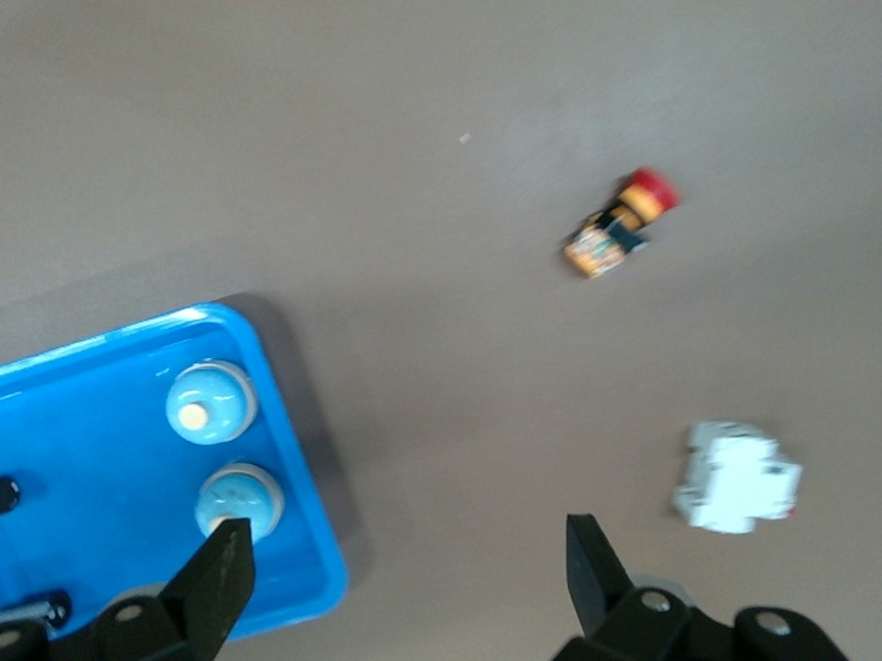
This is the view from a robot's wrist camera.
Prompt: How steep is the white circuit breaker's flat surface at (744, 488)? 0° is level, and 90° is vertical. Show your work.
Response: Normal (right, down, forward): x=0.02, y=0.16, z=-0.99
Up: x=0.00, y=0.19, z=-0.98
Result: 2°

